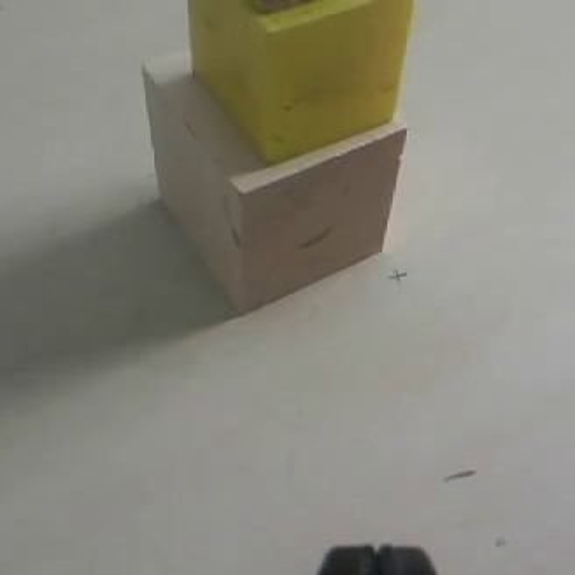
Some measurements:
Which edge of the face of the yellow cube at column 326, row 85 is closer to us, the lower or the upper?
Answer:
the upper edge
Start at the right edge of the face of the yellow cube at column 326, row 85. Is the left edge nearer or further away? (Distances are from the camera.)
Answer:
nearer
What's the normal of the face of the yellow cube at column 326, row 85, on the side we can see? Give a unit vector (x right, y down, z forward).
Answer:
[0.44, 0.72, -0.53]
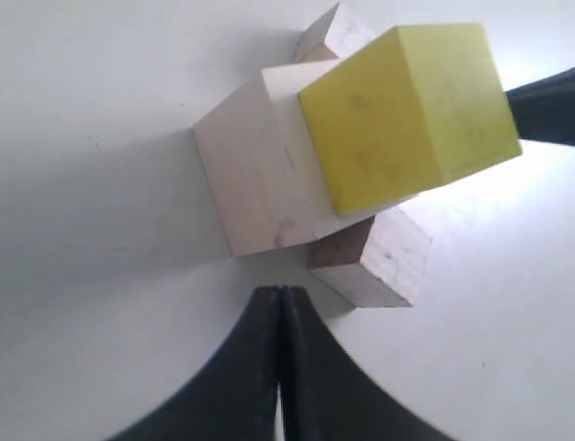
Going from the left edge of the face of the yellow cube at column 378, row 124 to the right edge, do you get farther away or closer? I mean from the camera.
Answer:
closer
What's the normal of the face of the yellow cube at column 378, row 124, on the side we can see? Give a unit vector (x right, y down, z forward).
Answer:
[-0.75, 0.31, -0.59]
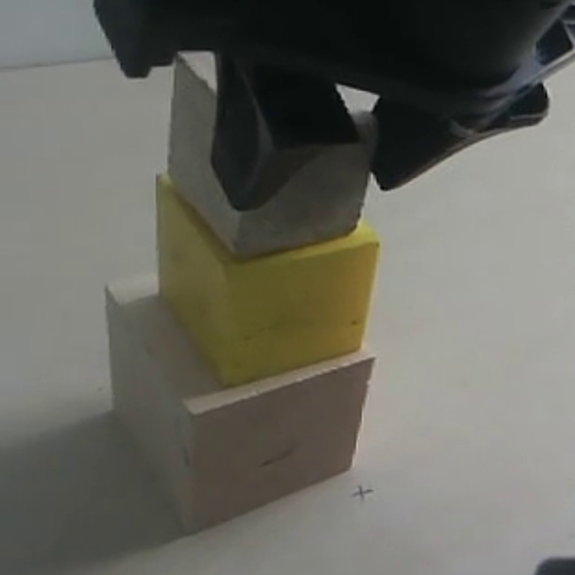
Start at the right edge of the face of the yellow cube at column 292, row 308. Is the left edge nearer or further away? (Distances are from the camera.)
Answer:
nearer
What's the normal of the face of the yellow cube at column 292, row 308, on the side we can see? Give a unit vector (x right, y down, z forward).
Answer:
[0.42, 0.62, -0.66]
